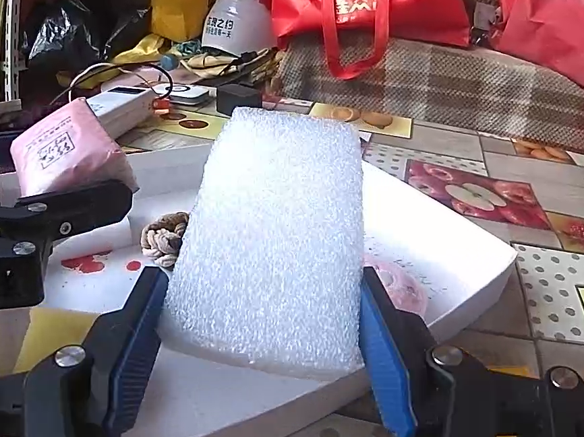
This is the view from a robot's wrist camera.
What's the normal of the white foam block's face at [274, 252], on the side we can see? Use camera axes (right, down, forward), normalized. x=0.07, y=-0.51, z=-0.86
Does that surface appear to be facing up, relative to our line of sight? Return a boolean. True
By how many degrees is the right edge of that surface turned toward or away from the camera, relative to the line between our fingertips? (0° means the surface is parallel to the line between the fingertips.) 0 degrees
